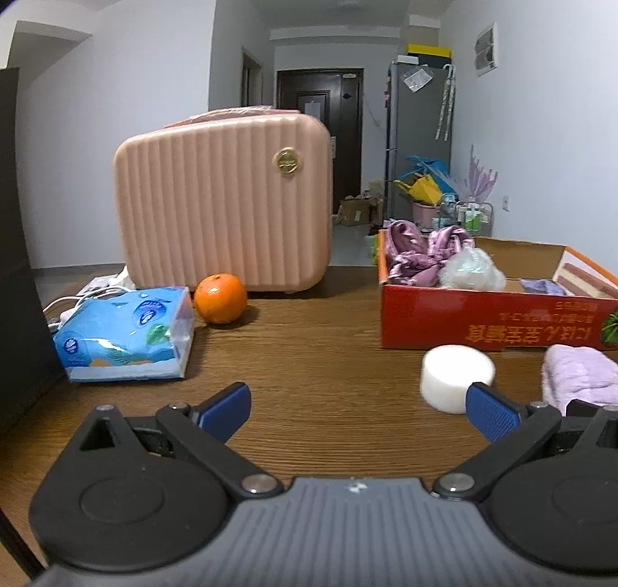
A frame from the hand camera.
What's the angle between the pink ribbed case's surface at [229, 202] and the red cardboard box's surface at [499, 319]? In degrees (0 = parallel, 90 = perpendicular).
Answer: 7 degrees
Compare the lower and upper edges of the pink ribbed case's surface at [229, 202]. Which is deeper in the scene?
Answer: the lower edge
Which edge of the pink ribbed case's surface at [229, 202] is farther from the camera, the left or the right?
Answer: the left edge
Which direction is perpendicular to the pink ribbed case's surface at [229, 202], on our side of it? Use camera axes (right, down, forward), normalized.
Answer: [-0.08, 0.40, -0.91]
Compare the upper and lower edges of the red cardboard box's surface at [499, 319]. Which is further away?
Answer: the lower edge
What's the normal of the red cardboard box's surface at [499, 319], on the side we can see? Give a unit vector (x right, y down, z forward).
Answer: [-0.18, 0.45, -0.87]
